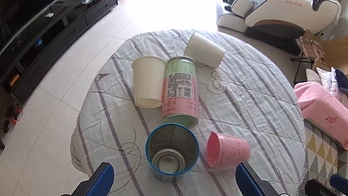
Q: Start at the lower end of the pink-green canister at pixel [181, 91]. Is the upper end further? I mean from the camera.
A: yes
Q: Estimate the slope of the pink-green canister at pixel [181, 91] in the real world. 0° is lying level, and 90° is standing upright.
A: 2 degrees
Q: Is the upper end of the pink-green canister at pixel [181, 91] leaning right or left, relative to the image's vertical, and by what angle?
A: 1 degree right
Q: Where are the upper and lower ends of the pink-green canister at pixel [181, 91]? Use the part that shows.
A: [182, 56] and [180, 127]
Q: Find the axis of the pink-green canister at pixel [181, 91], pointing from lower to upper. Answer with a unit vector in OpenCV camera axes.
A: (0.04, -0.88, 0.48)
